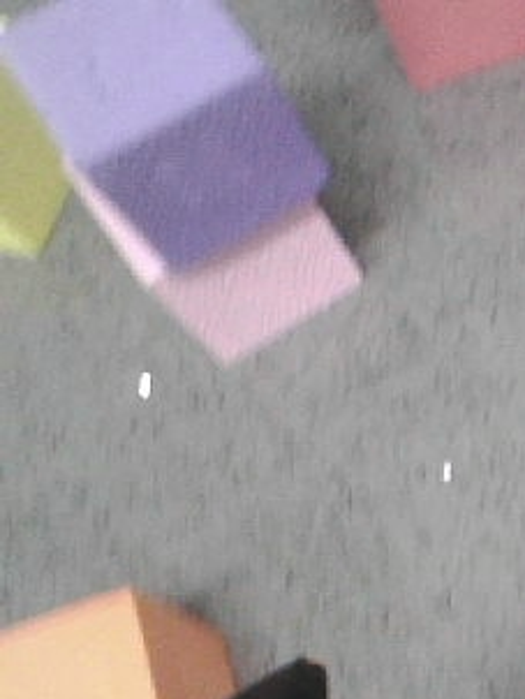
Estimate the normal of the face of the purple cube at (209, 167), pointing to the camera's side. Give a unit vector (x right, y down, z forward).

[0.42, 0.72, -0.55]

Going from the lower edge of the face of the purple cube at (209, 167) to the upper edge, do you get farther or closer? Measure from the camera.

closer

